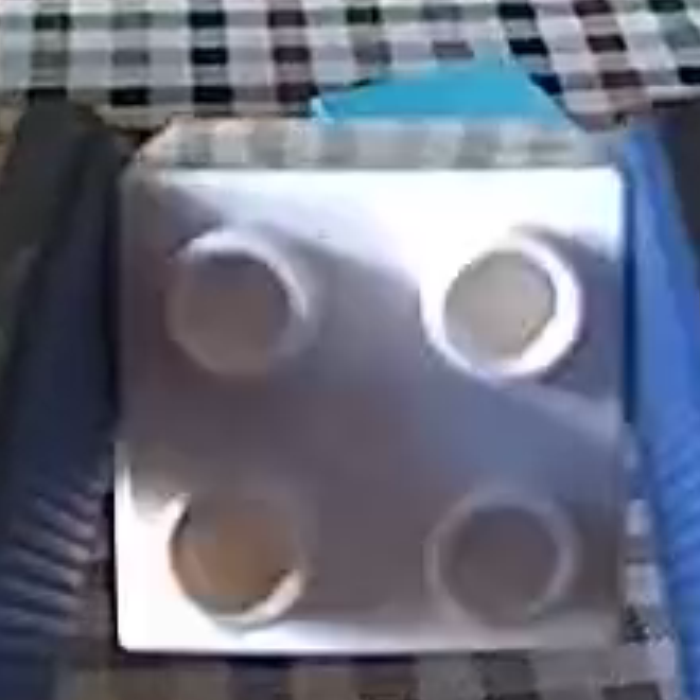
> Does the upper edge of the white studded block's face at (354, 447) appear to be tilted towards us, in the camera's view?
Yep.
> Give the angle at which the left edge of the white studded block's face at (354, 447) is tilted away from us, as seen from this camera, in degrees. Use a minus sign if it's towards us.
-1
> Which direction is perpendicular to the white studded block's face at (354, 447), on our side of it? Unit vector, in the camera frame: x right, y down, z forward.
x=0.01, y=0.36, z=-0.93
